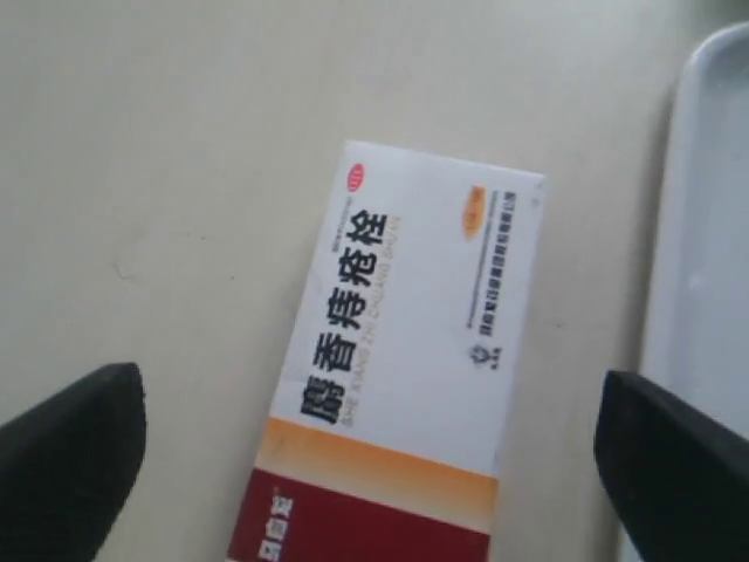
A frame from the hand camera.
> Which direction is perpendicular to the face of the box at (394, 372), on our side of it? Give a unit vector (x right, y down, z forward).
(-0.09, -0.22, -0.97)
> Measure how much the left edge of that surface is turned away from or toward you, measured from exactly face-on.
Away by 3°
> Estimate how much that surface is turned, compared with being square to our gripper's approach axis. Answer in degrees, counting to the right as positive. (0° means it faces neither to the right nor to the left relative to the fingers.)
-7
